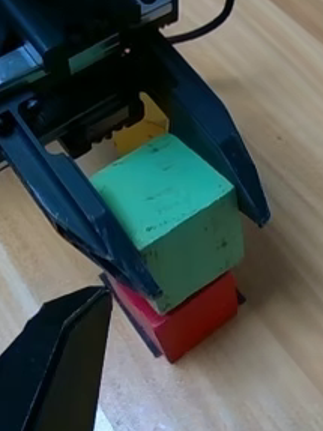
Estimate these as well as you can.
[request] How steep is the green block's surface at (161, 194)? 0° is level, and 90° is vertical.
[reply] 4°
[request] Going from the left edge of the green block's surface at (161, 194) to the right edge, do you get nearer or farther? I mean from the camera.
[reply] Nearer
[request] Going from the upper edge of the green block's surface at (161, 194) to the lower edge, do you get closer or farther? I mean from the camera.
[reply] Closer
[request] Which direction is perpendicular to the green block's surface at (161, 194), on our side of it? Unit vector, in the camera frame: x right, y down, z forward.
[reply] [-0.18, -0.64, -0.75]
